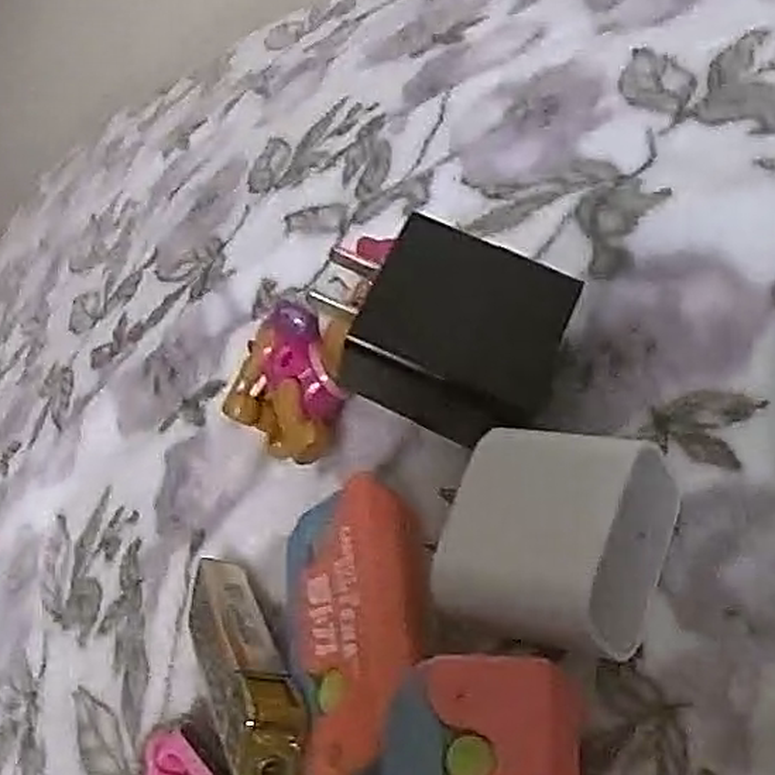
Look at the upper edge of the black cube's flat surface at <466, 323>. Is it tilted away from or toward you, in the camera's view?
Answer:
Away from me
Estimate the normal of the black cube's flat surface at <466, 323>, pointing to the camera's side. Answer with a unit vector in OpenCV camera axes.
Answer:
[0.07, -0.41, -0.91]
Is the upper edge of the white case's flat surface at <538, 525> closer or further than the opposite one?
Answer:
Further
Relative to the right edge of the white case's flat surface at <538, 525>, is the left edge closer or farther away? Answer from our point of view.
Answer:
Farther away
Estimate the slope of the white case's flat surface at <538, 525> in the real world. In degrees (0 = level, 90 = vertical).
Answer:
2°
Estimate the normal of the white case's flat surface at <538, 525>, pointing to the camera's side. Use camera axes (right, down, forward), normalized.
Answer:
[-0.58, -0.53, -0.62]
